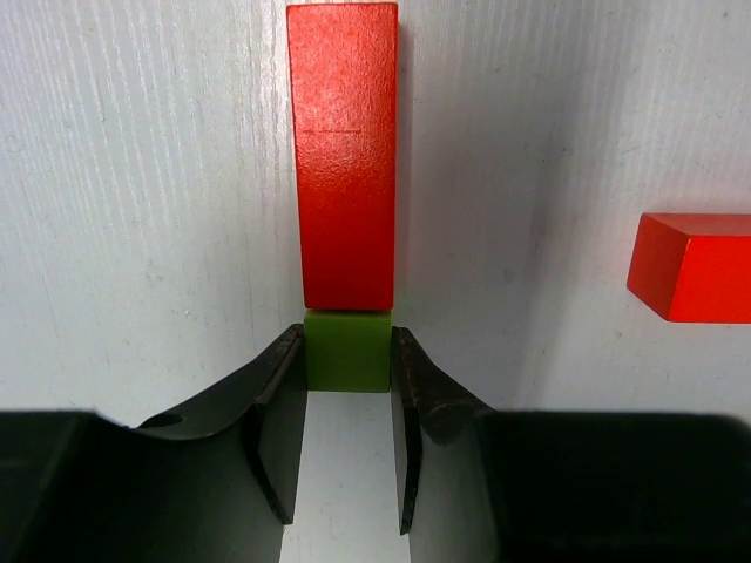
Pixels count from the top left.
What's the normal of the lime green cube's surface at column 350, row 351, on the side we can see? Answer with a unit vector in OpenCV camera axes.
(-0.04, 0.28, -0.96)
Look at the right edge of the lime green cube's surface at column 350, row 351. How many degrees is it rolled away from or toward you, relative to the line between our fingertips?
3° toward
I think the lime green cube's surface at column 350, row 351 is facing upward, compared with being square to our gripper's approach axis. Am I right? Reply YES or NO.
YES
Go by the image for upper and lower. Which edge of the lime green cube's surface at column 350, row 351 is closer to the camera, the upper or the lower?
upper
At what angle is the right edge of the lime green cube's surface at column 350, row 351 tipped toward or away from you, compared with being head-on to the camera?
6° toward
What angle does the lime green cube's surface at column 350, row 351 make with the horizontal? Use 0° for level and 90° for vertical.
5°
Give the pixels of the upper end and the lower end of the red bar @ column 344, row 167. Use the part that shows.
column 344, row 3 and column 344, row 310
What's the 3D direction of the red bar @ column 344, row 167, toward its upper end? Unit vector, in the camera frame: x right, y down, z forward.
(0.03, -0.92, -0.38)
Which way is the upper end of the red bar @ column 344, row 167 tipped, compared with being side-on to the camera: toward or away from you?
toward
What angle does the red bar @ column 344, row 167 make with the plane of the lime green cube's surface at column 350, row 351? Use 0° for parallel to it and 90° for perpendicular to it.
6°
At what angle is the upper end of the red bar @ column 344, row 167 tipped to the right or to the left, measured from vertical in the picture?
0°
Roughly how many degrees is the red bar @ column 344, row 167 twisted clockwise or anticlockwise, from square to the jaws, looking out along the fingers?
1° clockwise
